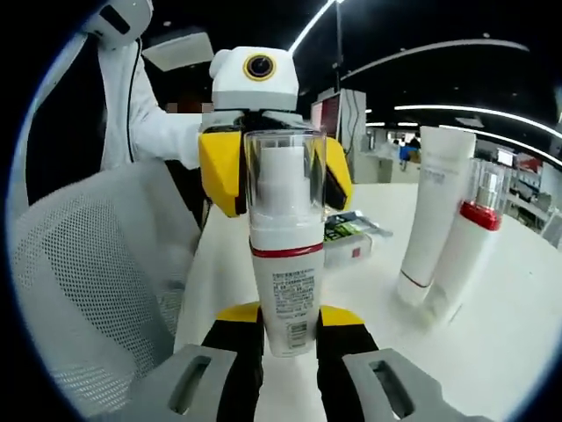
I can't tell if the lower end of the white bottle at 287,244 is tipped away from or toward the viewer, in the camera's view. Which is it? Away.
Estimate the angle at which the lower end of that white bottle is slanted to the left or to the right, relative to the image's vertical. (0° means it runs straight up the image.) 1° right.
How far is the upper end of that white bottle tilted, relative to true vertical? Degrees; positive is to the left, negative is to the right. 0
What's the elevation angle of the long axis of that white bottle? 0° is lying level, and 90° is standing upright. 82°.
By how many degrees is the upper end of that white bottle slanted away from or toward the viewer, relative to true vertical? 8° away.
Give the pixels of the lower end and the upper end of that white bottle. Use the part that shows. 290,356 and 286,130
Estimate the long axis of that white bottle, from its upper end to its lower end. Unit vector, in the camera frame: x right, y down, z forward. x=0.03, y=0.97, z=0.23
